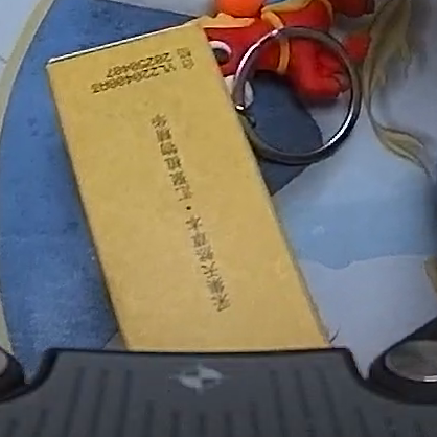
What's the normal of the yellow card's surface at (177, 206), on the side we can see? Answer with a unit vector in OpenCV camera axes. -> [0.05, -0.32, -0.95]
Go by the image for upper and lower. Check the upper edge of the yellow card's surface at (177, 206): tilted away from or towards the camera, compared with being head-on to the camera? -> away from the camera
